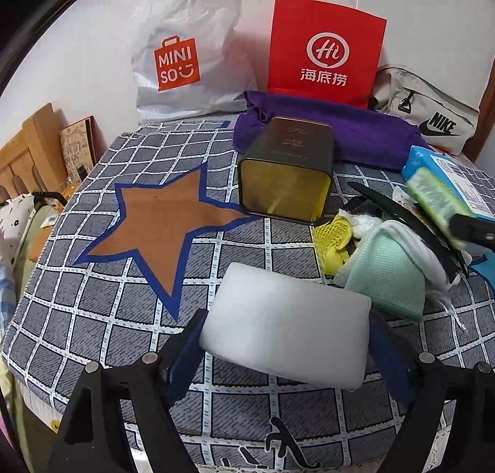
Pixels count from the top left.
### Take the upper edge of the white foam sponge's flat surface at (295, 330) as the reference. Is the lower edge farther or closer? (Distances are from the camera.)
Closer.

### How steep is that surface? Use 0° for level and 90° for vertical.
4°.

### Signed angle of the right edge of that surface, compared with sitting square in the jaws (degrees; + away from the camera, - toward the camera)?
4

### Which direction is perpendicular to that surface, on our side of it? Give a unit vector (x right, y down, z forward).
(-0.06, -0.59, -0.80)

